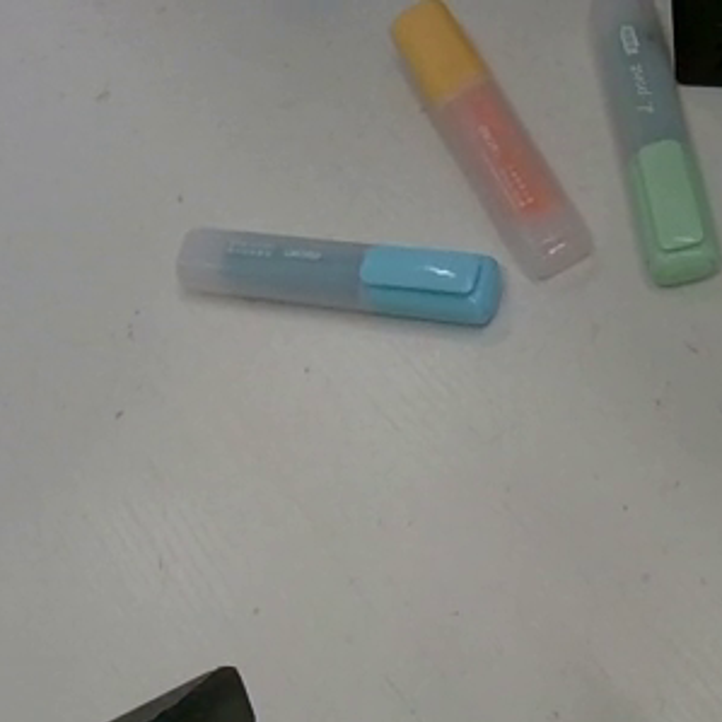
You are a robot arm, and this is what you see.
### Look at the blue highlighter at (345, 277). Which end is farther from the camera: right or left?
Left.

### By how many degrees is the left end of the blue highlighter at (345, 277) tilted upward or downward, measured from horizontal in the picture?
Up by 6°.

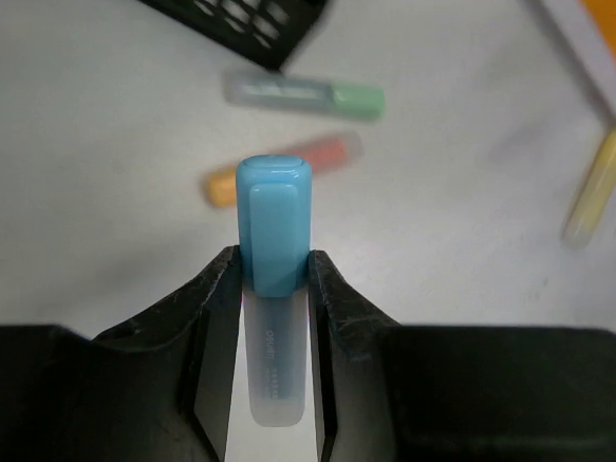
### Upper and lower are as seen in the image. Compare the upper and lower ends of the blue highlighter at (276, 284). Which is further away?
Lower.

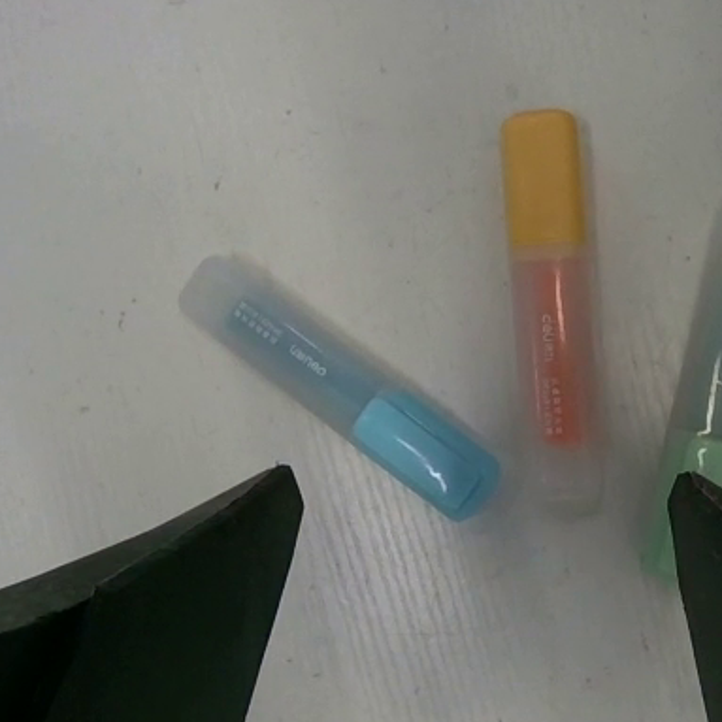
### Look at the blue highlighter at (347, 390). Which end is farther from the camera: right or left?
Left.

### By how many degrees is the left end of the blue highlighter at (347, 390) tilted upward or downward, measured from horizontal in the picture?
Up by 38°.

